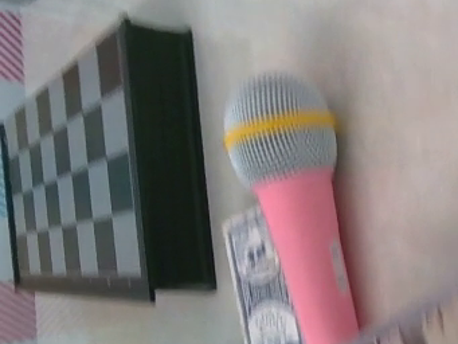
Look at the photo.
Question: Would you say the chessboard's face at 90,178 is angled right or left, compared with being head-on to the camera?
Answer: left

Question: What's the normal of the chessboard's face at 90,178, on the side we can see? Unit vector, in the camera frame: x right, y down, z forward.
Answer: (-0.87, 0.02, -0.49)

